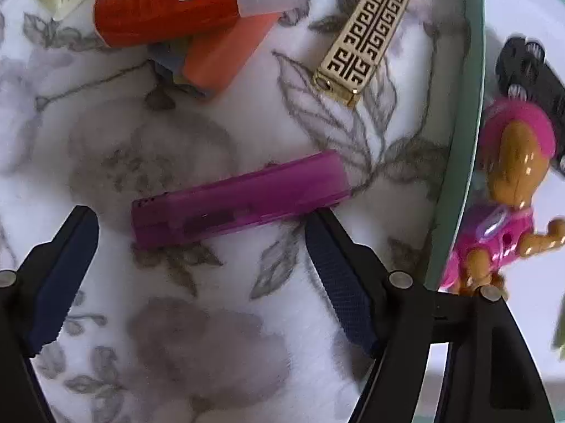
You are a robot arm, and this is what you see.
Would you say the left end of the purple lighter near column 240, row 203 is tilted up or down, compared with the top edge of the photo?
down
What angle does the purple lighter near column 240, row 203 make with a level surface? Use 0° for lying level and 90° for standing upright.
1 degree
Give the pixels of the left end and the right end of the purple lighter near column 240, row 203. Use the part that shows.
column 133, row 229 and column 345, row 170
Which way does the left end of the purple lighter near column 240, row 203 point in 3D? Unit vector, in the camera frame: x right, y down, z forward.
x=-0.96, y=0.28, z=-0.07
